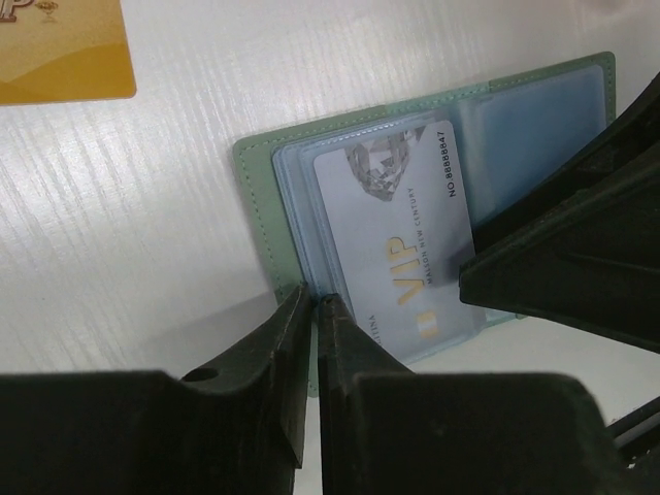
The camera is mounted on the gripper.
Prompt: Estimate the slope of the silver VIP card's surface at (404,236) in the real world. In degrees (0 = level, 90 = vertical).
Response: 3 degrees.

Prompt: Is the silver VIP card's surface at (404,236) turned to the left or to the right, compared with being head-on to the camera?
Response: Right.

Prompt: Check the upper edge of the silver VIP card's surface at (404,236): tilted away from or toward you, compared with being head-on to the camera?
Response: Toward.

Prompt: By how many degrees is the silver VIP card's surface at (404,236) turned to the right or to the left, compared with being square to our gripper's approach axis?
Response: 17 degrees right.

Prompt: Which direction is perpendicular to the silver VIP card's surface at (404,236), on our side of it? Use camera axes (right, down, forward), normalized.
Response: x=0.23, y=0.19, z=-0.95

